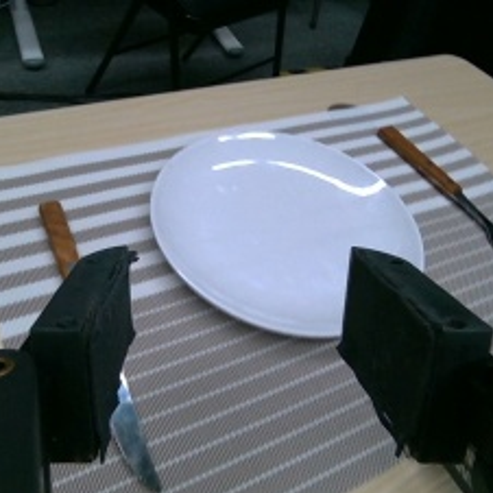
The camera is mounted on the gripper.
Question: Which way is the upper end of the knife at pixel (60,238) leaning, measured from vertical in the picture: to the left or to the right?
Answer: to the left

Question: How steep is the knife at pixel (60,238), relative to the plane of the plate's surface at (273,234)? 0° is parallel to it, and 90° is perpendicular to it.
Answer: 1 degree

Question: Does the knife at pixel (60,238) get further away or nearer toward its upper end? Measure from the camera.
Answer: further away

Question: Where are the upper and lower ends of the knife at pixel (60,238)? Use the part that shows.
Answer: (48,201) and (72,275)

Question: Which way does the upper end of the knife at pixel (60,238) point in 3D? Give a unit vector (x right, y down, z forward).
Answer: [-0.44, -0.73, 0.52]

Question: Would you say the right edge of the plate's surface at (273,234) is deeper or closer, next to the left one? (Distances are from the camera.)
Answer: deeper

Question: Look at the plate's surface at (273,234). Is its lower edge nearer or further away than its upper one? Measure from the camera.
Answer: nearer

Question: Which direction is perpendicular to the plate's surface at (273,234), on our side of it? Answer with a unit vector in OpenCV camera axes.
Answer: [0.21, -0.64, -0.74]

